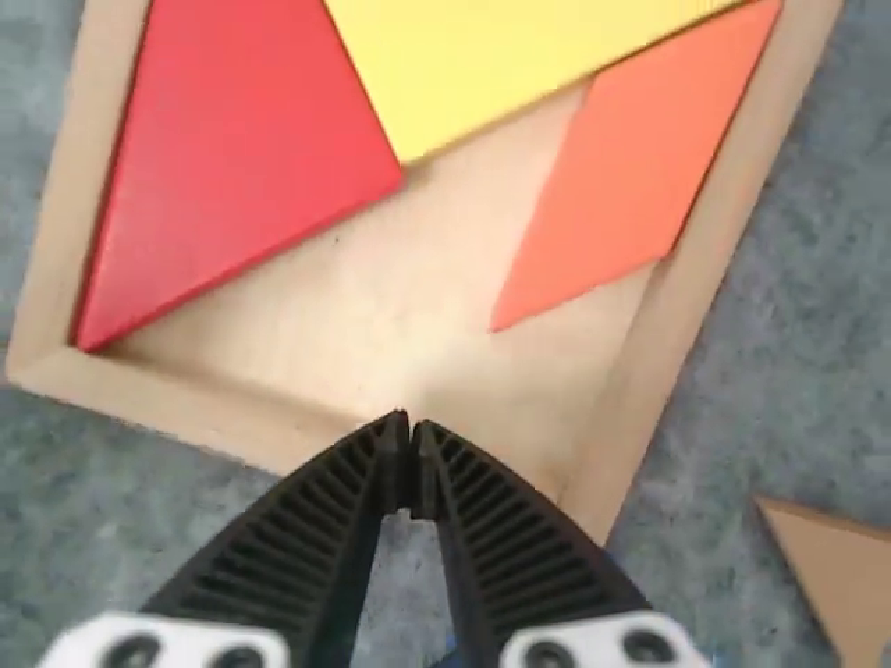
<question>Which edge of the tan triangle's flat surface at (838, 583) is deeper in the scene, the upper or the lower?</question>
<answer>lower</answer>
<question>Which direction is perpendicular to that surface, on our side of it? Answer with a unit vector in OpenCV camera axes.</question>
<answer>[-0.10, 0.15, -0.98]</answer>
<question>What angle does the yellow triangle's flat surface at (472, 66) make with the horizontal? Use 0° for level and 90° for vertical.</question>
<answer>2°</answer>
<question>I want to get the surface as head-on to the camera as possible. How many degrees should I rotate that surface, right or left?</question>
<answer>turn it left by 5°</answer>
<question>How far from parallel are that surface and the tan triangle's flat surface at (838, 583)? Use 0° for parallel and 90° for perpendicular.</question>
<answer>9°</answer>
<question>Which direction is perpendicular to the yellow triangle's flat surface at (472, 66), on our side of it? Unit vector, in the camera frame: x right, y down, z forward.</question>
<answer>[0.04, 0.18, -0.98]</answer>
